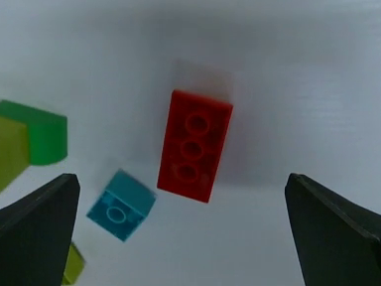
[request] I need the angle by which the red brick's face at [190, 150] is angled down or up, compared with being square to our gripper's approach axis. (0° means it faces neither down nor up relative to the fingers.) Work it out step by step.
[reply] Normal (right, down, forward): (-0.26, 0.46, -0.85)
Fingers: (-0.01, -0.79, 0.62)
Result: 23° up
